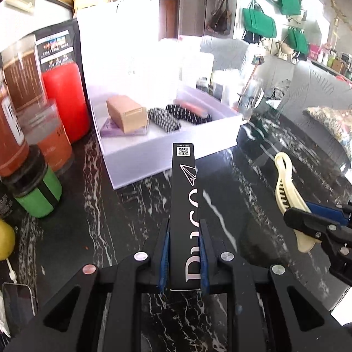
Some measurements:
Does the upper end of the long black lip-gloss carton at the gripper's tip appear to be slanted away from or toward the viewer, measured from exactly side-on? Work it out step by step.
Ends: upper (183, 143); lower (184, 290)
Axis, lower to upper (right, down, forward): (0.02, -0.81, 0.59)
Result: Away.
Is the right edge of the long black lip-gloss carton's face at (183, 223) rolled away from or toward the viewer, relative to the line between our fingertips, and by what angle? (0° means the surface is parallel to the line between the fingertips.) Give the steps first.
Normal (right, down, forward): (-0.01, -0.59, -0.81)
Line between the fingertips: (1.00, 0.01, -0.02)
Result: 0°.
